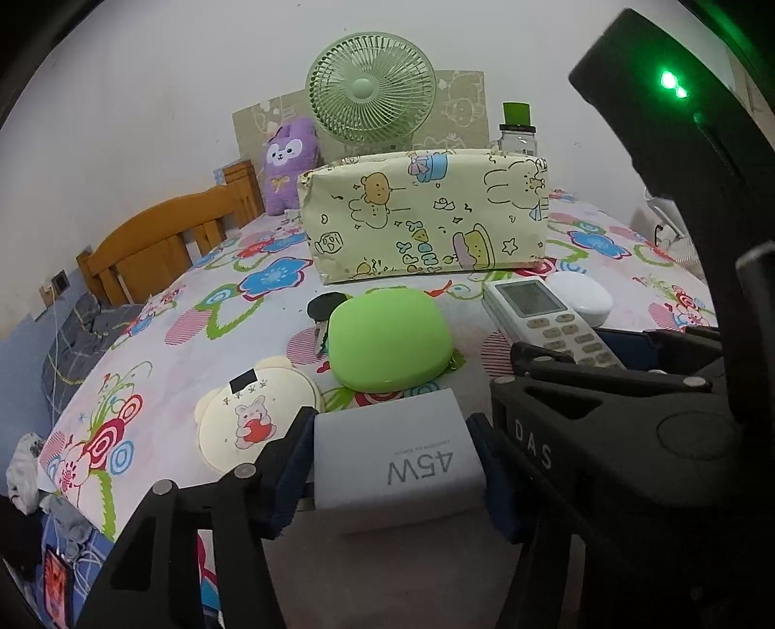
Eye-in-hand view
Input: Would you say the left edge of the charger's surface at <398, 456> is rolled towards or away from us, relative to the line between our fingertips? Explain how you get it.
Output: Normal (right, down, forward): [-0.14, -0.82, -0.56]
Line between the fingertips: [1.00, 0.01, 0.00]
Result: away
